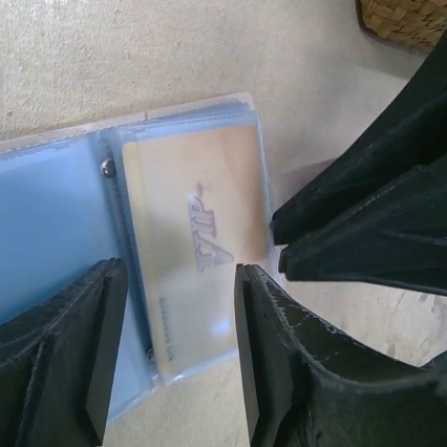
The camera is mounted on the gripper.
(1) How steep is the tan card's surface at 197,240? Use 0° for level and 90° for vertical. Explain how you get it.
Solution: Normal (right, down, forward): [0.67, 0.12, -0.73]
Up: [0.70, 0.08, -0.71]
Result: 3°
